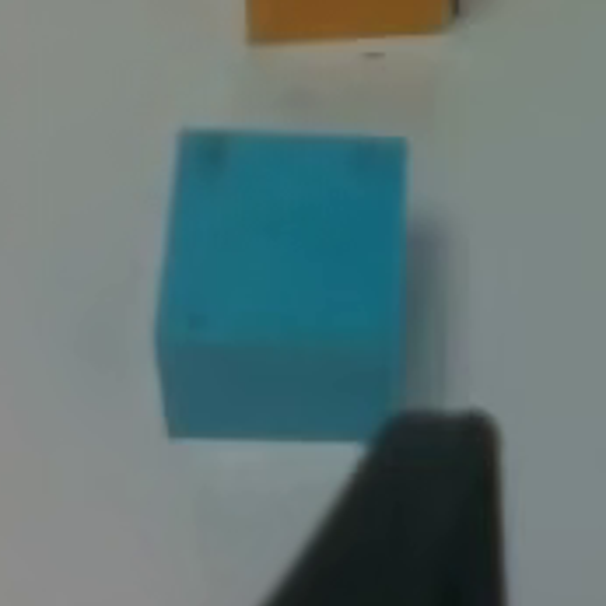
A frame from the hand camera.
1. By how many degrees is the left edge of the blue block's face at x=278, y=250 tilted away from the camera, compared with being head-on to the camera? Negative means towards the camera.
2
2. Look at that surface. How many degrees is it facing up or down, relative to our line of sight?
Up by 29°
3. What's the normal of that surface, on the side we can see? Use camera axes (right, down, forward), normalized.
(-0.02, -0.47, -0.88)
